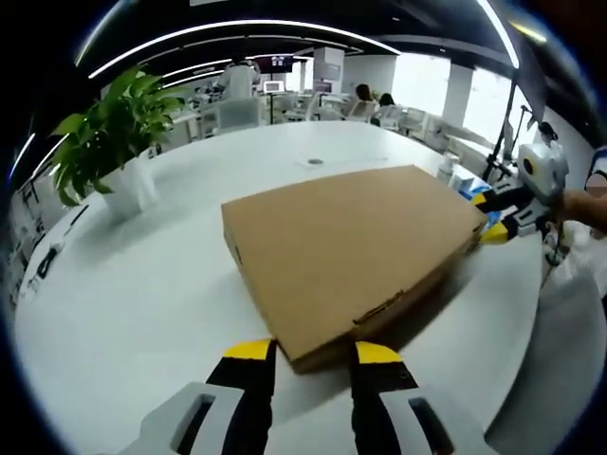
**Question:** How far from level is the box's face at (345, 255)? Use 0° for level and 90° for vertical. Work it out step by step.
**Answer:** Normal (right, down, forward): [0.02, -0.75, -0.66]
Up: [0.01, -0.76, -0.64]
Result: 1 deg

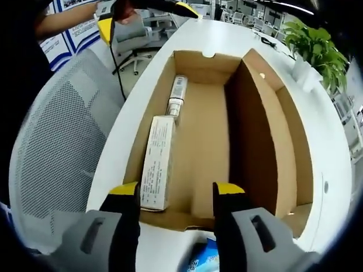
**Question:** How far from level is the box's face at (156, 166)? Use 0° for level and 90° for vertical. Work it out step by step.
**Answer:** Normal (right, down, forward): [0.03, -0.46, -0.89]
Up: [-0.02, -0.47, -0.88]
Result: 3 deg

